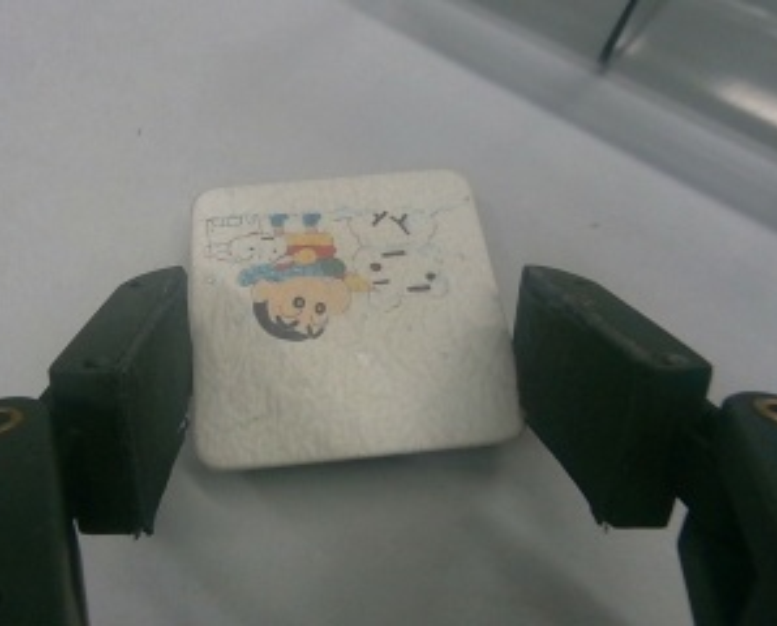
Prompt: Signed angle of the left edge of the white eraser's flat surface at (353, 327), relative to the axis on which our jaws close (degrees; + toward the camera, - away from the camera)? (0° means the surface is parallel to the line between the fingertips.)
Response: -3

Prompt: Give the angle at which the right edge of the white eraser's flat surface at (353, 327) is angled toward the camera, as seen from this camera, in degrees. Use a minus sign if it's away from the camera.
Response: -2

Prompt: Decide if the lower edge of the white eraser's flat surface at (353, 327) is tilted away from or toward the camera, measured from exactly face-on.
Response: toward the camera

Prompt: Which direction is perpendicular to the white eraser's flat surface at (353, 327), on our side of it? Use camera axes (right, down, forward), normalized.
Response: x=0.09, y=-0.34, z=-0.94

